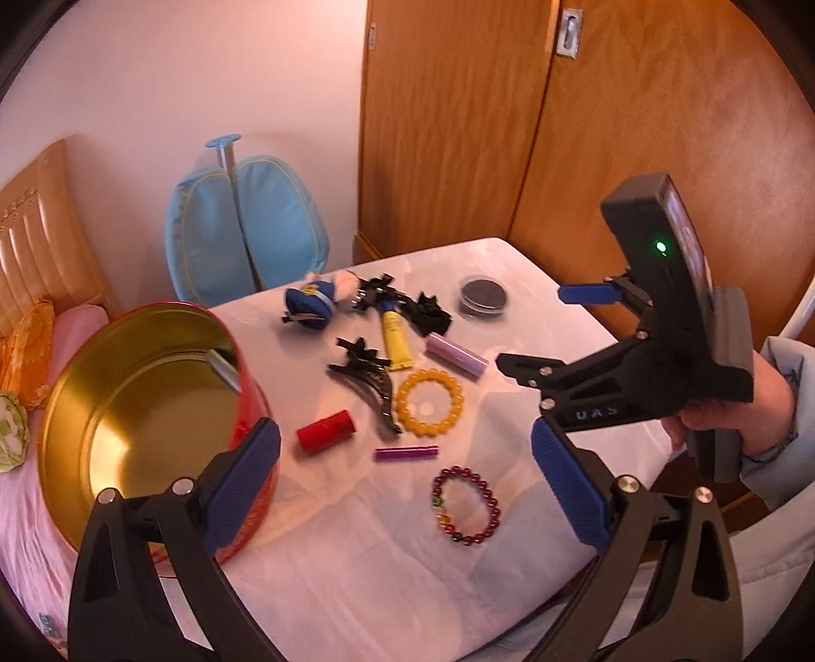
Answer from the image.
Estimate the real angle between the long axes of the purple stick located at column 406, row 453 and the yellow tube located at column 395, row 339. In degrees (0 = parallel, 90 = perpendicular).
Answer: 81 deg
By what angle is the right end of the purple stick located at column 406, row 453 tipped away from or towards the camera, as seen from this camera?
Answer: away by 6 deg
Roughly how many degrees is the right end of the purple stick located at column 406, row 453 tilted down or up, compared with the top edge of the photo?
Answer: up by 3 deg
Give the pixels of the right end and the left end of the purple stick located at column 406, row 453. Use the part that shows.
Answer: column 438, row 451 and column 374, row 454
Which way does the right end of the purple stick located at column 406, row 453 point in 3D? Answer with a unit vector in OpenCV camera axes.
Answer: x=0.99, y=-0.01, z=0.12
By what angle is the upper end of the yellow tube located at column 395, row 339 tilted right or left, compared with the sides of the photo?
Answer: left by 15 deg
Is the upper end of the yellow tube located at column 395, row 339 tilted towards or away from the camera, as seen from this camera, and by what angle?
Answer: away by 32 deg
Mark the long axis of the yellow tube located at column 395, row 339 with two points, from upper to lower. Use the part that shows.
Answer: column 387, row 309 and column 403, row 369
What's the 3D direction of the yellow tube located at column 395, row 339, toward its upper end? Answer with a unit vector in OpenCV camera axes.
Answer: x=-0.23, y=-0.81, z=0.54
